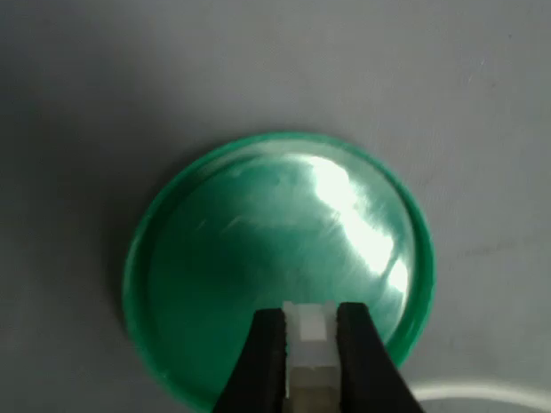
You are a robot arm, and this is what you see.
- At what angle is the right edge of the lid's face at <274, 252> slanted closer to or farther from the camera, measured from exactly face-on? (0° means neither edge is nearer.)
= 5° farther
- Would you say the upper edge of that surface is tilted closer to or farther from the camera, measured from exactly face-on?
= closer
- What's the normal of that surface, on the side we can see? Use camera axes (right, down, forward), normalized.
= x=0.08, y=0.27, z=-0.96
